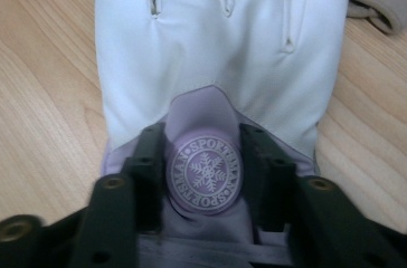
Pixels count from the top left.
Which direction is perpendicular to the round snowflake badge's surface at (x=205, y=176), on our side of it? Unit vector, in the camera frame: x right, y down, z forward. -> (0.12, -0.07, -0.99)
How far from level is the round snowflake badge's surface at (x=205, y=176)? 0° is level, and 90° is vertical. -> 10 degrees
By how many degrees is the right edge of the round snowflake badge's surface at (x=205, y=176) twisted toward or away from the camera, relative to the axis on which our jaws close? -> away by 1 degree
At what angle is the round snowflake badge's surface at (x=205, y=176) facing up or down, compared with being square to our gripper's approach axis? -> up by 22 degrees
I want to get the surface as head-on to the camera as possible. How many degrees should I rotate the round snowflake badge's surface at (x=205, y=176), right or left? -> turn it left by 7 degrees
